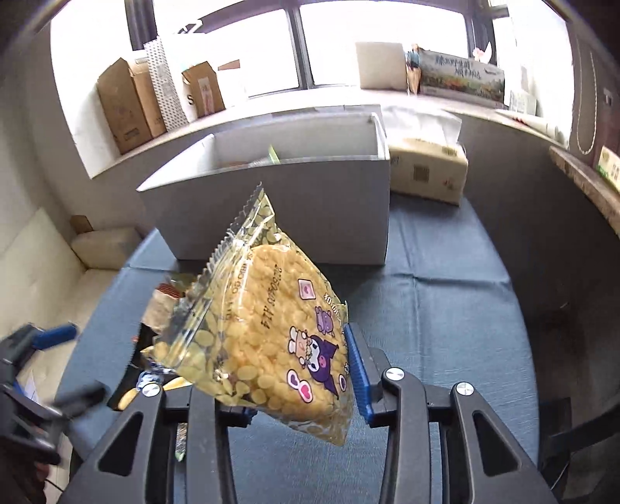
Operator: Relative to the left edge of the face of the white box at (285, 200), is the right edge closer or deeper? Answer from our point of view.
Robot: closer
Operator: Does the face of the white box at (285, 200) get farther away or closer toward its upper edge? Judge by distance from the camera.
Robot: closer
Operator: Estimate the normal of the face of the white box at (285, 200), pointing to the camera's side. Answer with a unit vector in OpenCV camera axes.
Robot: [-0.17, 0.69, -0.71]
